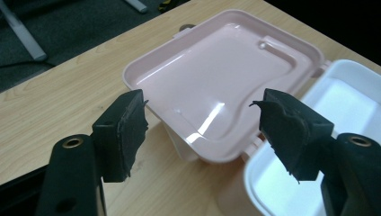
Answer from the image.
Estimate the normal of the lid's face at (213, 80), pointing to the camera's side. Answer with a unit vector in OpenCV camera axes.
[0.00, -0.53, -0.85]
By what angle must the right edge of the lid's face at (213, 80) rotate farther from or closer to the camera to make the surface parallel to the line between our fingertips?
0°
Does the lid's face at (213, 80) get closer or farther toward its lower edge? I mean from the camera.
closer
